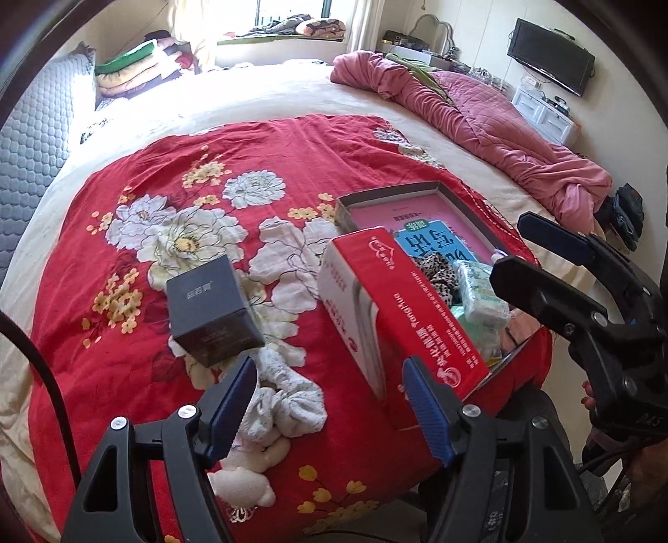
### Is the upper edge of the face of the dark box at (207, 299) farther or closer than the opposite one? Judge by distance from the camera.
Farther.

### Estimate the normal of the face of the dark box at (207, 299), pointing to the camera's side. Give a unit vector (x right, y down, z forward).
x=0.01, y=-0.63, z=-0.77

